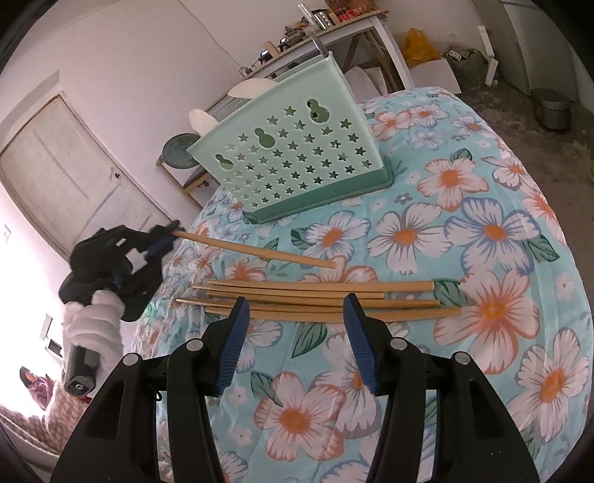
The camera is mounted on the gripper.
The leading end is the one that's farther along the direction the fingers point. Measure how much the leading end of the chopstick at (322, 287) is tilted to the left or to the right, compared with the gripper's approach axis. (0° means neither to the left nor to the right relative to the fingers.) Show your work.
Ends: left (209, 281); right (434, 285)
Axis, right to left (right, down, forward): [-0.83, 0.08, 0.55]
Fingers: [-0.01, -0.24, 0.97]
Result: left by 57°
